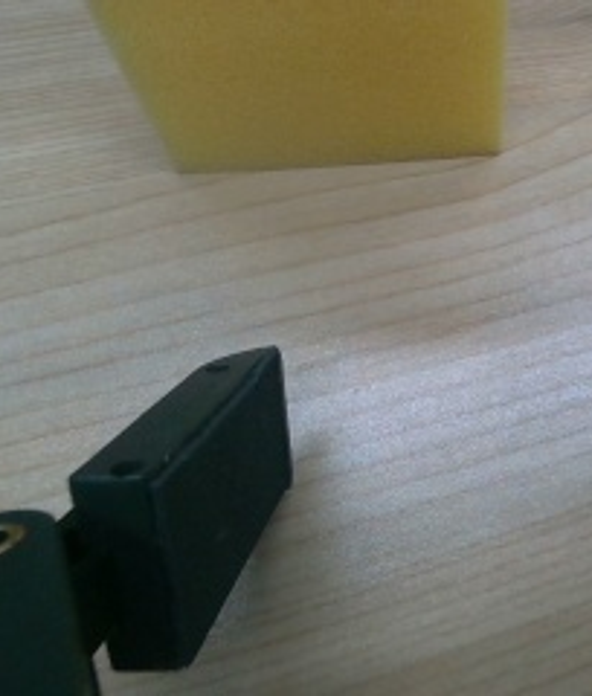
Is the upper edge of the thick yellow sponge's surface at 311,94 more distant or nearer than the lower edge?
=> nearer
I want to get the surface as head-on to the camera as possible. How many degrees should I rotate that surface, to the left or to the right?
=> turn it 5 degrees right
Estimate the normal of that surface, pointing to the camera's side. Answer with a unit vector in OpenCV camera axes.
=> [-0.05, 0.87, -0.49]
